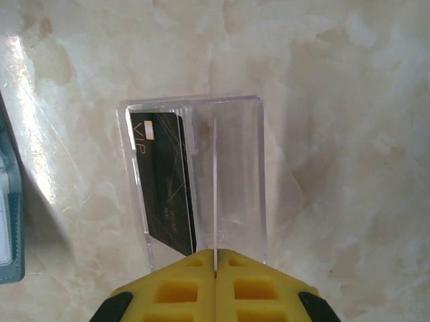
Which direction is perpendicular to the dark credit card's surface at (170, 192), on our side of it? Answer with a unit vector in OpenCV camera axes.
[-0.59, 0.26, -0.77]
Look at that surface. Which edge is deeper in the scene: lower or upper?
Lower
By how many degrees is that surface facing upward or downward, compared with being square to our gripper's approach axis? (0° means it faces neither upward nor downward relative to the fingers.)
7 degrees up
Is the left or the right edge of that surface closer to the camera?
Right
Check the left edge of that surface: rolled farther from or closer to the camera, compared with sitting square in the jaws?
Farther
